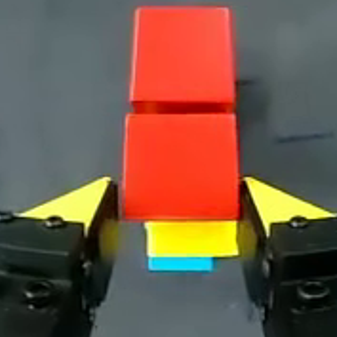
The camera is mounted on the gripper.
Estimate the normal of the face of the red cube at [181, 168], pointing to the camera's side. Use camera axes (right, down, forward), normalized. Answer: x=-0.12, y=-0.15, z=-0.98
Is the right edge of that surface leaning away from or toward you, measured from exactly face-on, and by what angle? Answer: toward me by 5°
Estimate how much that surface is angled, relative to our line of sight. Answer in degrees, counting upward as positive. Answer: 9
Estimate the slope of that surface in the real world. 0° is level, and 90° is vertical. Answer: 3°
